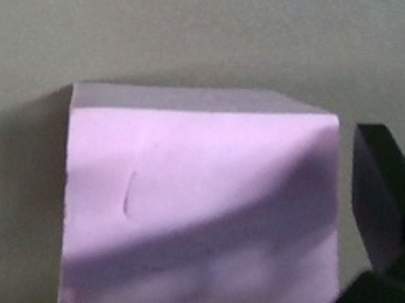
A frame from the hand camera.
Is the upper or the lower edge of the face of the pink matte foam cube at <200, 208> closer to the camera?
upper

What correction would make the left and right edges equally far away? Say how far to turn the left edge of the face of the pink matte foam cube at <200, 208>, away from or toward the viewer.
turn it 11° away from the viewer

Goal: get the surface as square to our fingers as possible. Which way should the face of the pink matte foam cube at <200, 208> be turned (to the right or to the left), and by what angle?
turn it 11° left

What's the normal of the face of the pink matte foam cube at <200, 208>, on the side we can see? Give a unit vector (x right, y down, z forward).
(0.18, 0.18, -0.97)

